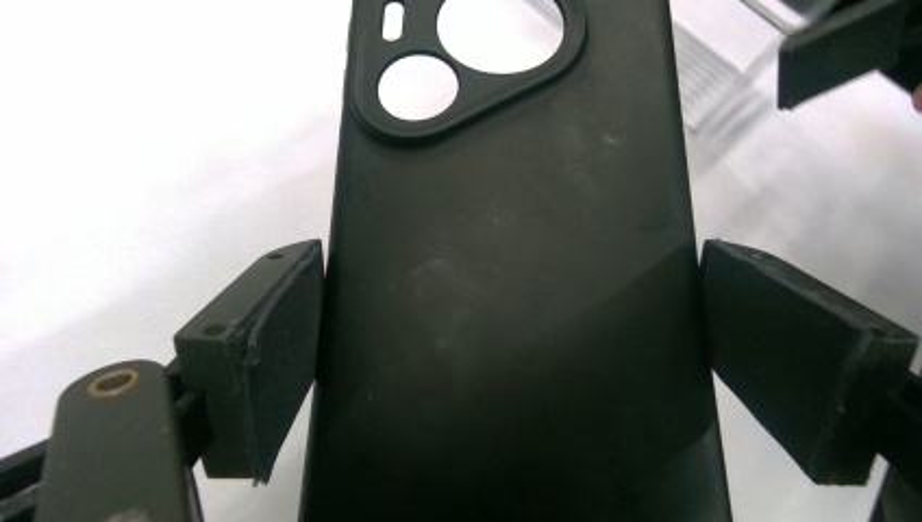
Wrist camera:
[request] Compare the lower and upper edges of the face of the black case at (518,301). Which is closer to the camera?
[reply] The lower edge.
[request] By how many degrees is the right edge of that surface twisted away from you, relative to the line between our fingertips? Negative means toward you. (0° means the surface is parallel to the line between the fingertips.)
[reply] -2
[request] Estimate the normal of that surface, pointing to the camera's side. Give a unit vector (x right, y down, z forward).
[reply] x=-0.03, y=-0.27, z=-0.96
